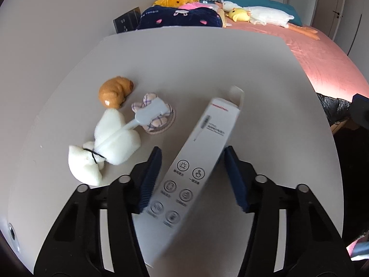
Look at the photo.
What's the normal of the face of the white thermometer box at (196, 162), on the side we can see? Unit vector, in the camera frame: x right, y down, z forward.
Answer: [-0.08, -0.45, -0.89]
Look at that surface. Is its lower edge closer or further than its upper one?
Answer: closer
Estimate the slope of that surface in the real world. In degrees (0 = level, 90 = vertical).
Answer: 2°
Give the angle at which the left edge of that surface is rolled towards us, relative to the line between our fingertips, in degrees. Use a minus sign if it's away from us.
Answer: -2
